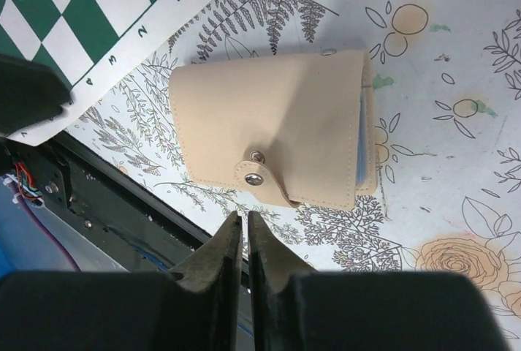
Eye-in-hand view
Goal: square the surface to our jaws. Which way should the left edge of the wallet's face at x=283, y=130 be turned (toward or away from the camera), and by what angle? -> turn it 29 deg toward the camera
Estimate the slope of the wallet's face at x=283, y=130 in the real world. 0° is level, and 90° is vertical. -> 3 deg
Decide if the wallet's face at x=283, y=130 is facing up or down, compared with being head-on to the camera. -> down
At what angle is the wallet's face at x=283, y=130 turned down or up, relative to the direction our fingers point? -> 18 deg up
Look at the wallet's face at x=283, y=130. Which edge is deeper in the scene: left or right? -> left
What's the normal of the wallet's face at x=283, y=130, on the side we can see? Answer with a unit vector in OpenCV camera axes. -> (-0.46, 0.46, -0.76)
